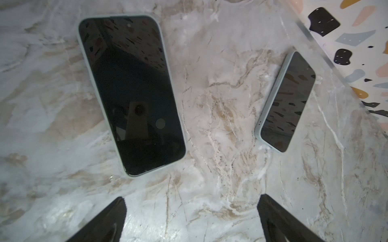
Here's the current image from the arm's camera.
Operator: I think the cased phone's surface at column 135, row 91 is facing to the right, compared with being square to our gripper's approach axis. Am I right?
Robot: Yes.
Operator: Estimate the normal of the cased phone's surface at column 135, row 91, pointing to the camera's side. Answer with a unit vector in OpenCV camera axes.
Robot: (0.38, 0.06, -0.92)
